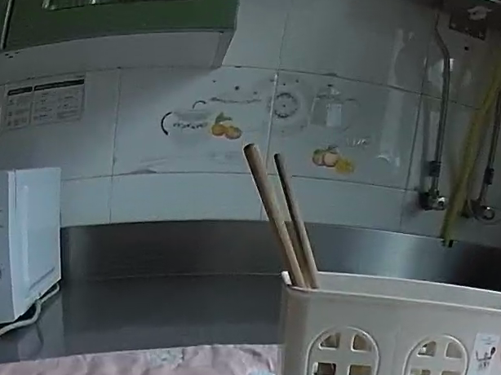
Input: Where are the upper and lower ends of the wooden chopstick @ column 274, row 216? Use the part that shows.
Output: column 248, row 144 and column 300, row 289
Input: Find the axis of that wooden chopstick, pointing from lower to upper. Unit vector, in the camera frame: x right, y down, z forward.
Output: [-0.33, -0.90, -0.27]
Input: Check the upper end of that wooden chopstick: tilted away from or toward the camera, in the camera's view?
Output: Toward
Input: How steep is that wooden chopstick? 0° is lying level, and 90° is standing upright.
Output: 63°
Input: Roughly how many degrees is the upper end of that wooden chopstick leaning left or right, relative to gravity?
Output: 23° left
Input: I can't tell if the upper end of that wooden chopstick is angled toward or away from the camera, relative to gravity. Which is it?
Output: Toward
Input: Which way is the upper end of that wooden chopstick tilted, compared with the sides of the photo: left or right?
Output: Left
